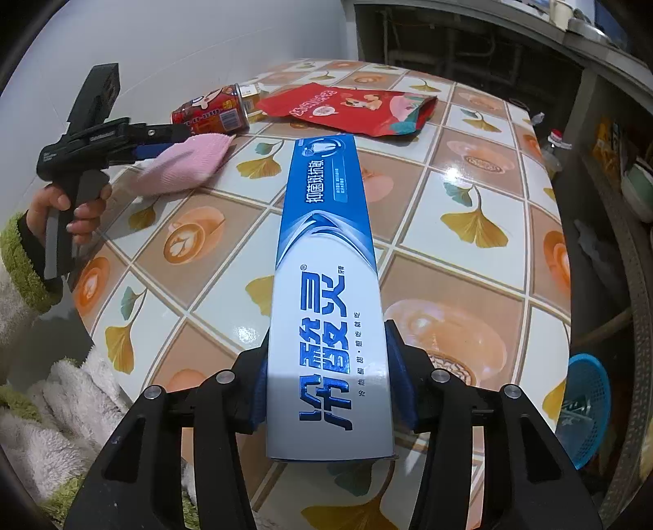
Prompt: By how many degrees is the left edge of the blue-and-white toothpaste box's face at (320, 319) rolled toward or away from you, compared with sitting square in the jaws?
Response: 0°

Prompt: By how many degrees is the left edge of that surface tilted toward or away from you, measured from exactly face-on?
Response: 2° away

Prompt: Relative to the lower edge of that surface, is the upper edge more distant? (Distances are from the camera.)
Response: yes

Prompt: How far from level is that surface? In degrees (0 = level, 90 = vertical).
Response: 6°

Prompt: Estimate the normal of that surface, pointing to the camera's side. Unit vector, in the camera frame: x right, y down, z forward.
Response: x=-0.01, y=-0.56, z=-0.83

